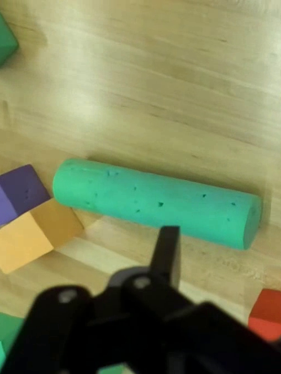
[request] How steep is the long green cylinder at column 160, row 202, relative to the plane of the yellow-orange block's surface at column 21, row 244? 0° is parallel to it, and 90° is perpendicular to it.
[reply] 5°
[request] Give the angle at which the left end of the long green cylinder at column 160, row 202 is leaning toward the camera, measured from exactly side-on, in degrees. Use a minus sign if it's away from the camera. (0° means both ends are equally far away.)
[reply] -31
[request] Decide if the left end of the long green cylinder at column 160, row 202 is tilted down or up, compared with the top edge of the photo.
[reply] up
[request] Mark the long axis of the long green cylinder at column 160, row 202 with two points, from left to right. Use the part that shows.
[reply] column 54, row 175 and column 258, row 226
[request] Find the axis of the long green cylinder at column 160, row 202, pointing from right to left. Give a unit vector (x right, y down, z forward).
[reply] [-0.83, -0.20, 0.52]
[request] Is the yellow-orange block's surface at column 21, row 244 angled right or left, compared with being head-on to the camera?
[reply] left
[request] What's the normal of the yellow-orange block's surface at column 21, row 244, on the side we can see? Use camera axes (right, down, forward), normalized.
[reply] [-0.49, 0.36, -0.79]
